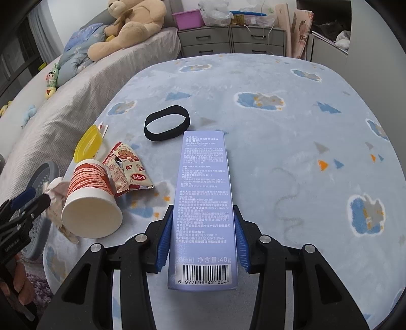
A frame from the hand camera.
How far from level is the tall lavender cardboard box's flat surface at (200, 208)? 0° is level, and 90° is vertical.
12°

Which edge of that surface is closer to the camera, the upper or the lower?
lower

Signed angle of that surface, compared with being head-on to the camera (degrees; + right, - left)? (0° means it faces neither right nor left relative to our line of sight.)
0

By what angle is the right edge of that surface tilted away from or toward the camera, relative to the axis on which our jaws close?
away by 1°

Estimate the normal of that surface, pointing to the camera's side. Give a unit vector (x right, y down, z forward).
(0.02, -0.64, -0.77)

